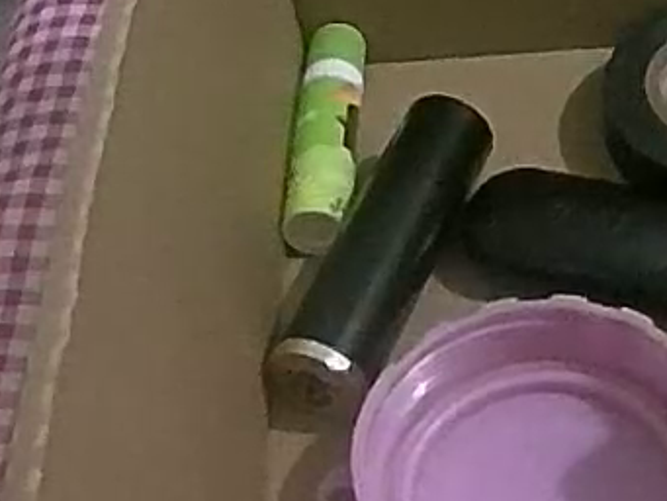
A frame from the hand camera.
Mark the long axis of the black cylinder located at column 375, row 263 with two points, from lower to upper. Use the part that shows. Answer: column 287, row 425 and column 463, row 102
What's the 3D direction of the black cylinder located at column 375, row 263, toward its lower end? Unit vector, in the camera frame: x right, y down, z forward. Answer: (-0.43, 0.75, -0.51)
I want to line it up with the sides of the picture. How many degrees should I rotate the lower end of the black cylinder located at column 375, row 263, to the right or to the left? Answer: Turn it 29 degrees right
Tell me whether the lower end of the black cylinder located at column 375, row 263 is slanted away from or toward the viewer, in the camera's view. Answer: Toward
